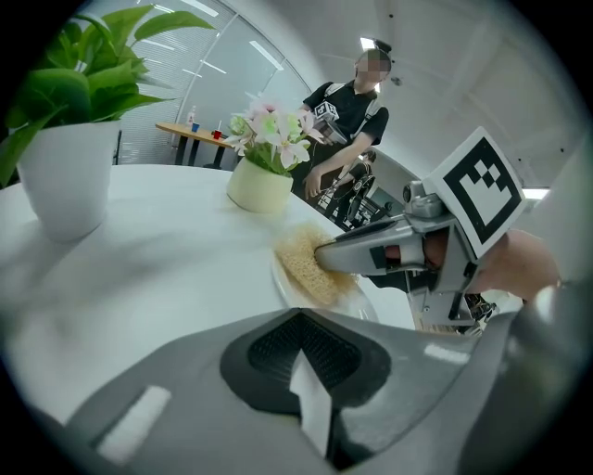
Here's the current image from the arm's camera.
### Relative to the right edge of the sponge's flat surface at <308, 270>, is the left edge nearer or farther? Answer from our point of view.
Nearer.

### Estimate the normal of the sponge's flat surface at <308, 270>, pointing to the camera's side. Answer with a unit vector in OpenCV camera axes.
x=0.09, y=-0.13, z=-0.99

